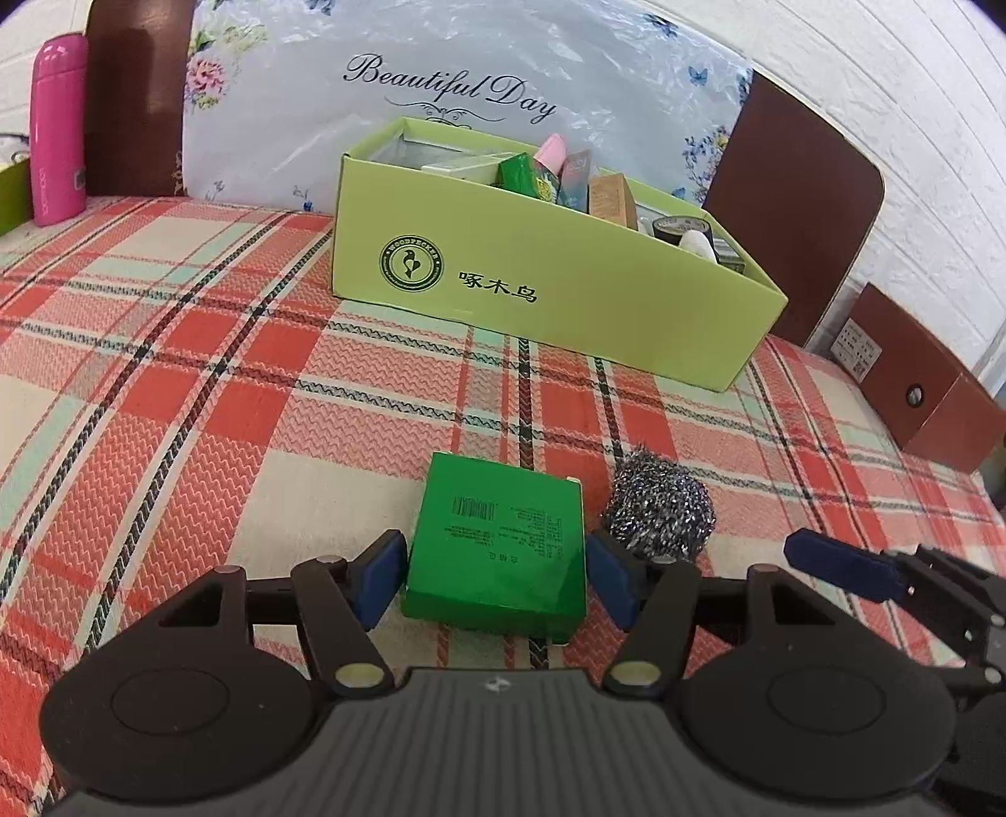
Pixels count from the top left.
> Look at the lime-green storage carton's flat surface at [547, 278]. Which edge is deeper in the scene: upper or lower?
Lower.
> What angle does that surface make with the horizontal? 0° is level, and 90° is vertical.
88 degrees.
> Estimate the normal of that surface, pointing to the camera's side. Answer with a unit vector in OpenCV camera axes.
(-0.03, 0.70, -0.71)
